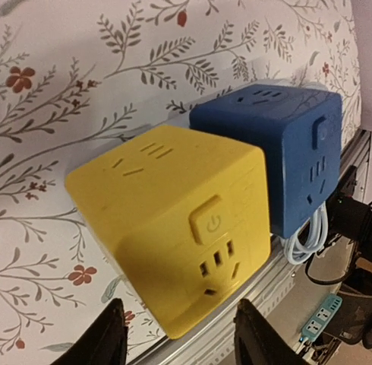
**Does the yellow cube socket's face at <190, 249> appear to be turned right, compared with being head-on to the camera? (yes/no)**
yes

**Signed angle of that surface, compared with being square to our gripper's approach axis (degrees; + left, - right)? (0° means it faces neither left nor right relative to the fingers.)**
-35

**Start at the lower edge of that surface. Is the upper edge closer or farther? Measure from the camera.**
closer

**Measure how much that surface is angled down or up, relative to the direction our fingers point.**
up by 6°

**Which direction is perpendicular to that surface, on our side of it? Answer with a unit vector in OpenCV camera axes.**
[0.58, 0.28, -0.76]

